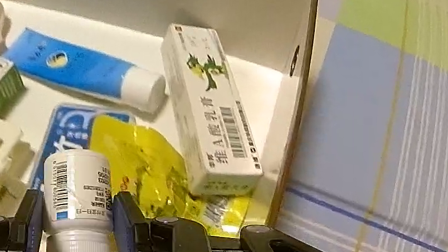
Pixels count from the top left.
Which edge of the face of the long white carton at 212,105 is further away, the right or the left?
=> right
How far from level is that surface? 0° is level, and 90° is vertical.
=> 16°
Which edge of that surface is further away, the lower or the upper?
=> upper
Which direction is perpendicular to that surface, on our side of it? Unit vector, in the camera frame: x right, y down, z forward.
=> [0.37, -0.60, -0.71]
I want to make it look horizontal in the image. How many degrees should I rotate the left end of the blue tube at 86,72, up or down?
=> turn it down by 19°
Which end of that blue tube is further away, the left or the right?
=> left
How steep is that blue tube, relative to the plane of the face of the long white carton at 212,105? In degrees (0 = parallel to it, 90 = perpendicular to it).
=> 20°
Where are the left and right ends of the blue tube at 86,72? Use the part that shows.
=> 6,45 and 165,99
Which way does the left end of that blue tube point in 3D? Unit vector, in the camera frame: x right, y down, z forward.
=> [-0.90, -0.33, 0.30]
